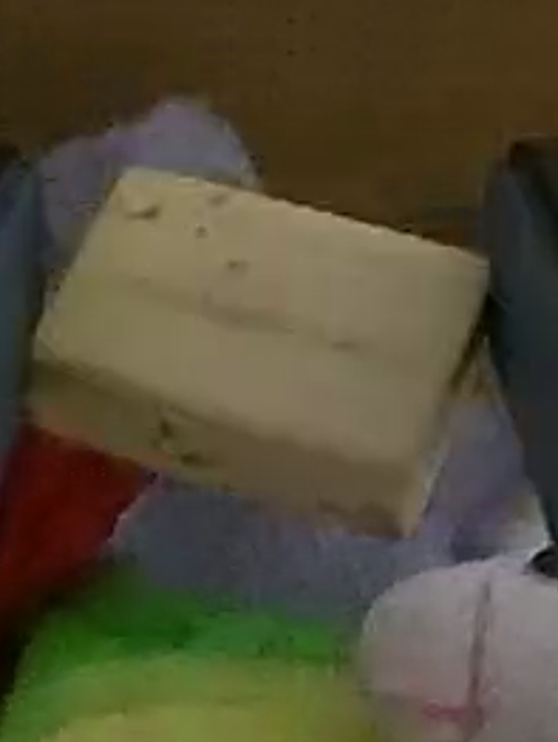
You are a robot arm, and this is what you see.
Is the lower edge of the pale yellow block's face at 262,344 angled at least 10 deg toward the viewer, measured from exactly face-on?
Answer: Yes
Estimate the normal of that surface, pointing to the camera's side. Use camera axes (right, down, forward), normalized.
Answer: x=-0.03, y=-0.52, z=-0.85
